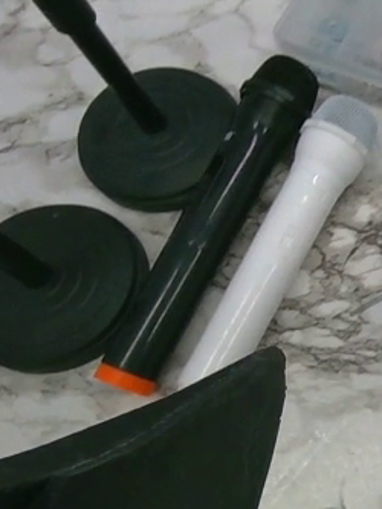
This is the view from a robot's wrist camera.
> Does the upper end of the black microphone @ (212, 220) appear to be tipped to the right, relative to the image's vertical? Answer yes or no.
Yes.
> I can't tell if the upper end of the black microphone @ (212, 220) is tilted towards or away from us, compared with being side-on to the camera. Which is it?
Away.
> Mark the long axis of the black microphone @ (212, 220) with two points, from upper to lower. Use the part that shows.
(301, 63) and (119, 386)
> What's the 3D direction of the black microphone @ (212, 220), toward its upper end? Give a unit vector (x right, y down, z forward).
x=0.46, y=-0.88, z=0.12
